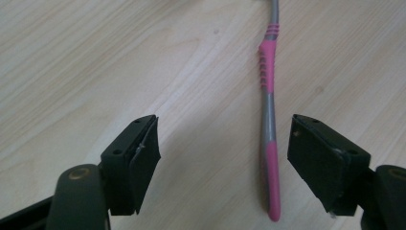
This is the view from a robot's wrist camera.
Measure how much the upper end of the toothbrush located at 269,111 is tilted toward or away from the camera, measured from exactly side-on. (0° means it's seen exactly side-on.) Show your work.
Ends: upper 266,1; lower 271,220
Axis, lower to upper (right, down, forward): [0.02, -0.99, 0.14]
Result: Away by 11 deg

